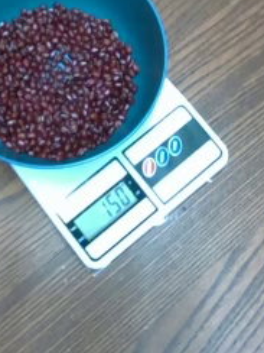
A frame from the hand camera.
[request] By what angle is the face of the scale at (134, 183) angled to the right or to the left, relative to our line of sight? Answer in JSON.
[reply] {"direction": "right", "degrees": 6}
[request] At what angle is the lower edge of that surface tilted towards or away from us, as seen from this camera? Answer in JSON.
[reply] {"direction": "towards", "degrees": 3}
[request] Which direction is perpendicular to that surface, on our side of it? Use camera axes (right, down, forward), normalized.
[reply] x=0.10, y=-0.07, z=-0.99
